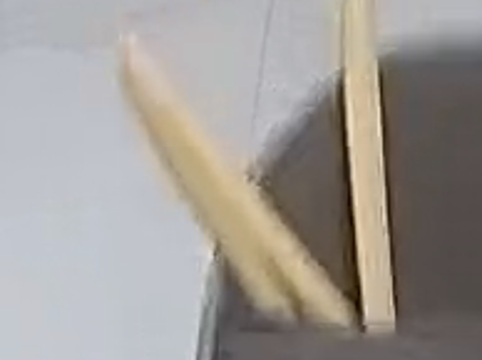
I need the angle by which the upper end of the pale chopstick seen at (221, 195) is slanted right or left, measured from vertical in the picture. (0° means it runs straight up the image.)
37 degrees left
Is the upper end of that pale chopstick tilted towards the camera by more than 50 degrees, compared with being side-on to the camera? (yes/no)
no
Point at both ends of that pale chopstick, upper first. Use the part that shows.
(114, 47) and (333, 339)
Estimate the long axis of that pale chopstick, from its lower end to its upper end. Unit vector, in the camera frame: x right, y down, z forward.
[-0.45, -0.60, -0.66]
